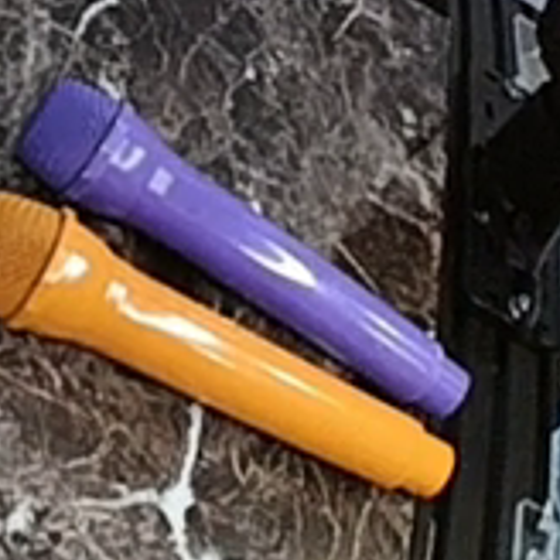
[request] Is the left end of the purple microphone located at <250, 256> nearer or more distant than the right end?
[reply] Nearer
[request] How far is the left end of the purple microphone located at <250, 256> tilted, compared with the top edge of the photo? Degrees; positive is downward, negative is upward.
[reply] -35
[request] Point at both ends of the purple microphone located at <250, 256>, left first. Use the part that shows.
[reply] <37, 111> and <461, 403>
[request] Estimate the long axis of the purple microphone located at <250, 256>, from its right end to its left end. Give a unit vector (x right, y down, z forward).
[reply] x=-0.78, y=-0.53, z=-0.34
